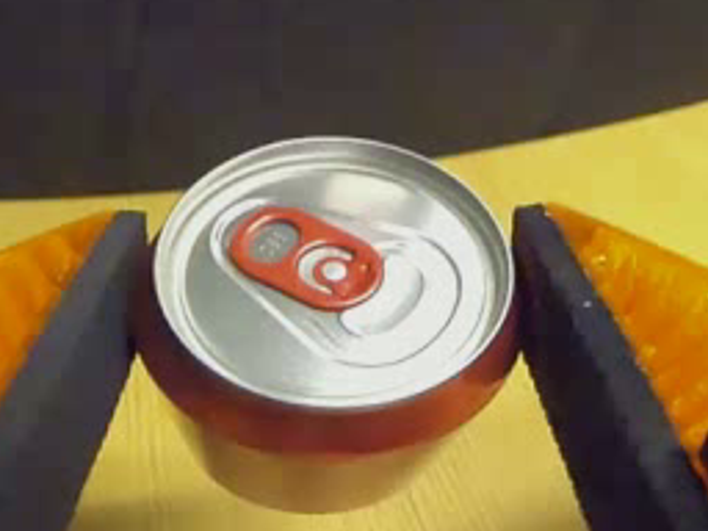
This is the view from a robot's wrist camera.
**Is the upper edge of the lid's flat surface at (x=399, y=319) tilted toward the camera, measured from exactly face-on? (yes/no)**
no

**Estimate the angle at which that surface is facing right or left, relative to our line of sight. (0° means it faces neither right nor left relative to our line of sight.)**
8° right

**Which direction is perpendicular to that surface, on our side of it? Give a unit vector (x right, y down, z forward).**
[0.09, -0.27, -0.96]

